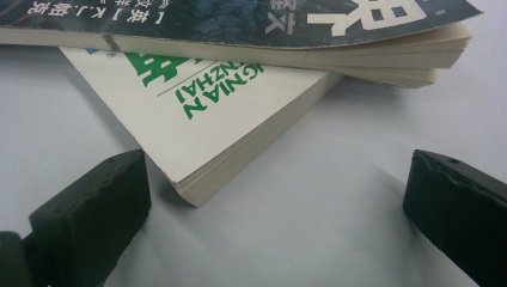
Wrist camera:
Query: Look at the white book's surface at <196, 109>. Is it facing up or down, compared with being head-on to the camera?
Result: up
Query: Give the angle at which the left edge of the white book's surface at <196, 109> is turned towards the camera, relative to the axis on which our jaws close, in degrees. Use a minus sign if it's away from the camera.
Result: 0
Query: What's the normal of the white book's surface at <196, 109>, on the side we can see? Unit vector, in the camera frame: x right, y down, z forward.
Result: [0.01, -0.50, -0.86]
